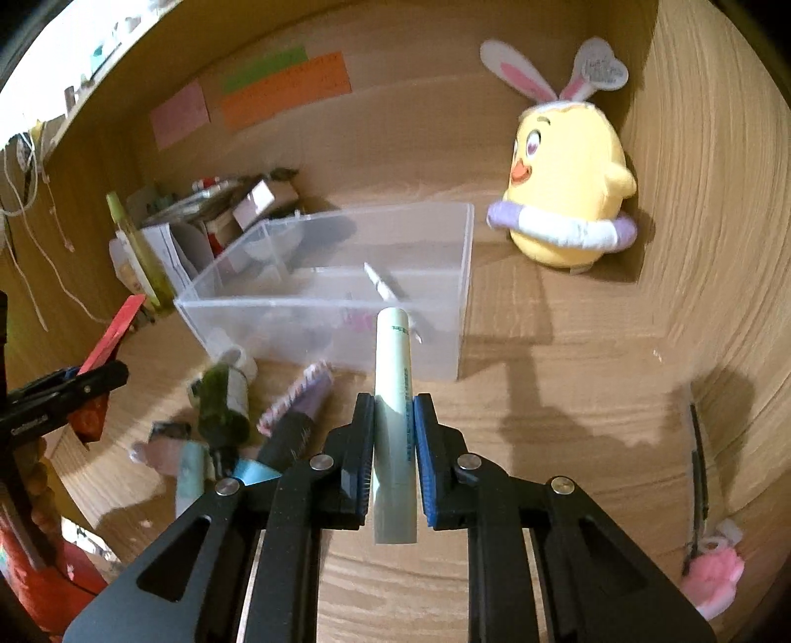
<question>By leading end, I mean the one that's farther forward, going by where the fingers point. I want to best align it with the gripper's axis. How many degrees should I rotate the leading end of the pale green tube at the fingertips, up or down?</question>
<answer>turn it down by 37 deg</answer>
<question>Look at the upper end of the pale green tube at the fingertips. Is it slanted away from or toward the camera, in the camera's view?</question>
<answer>away</answer>
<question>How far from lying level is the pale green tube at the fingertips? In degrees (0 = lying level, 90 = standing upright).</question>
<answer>10 deg</answer>
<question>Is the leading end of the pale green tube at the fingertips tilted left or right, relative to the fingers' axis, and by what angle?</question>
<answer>0 deg</answer>
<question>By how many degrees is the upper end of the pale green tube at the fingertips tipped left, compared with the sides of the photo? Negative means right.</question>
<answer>1</answer>
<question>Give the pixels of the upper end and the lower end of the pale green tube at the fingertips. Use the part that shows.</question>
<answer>(393, 307) and (395, 544)</answer>
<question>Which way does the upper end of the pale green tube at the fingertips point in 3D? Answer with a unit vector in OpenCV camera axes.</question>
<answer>[-0.02, -0.77, 0.64]</answer>
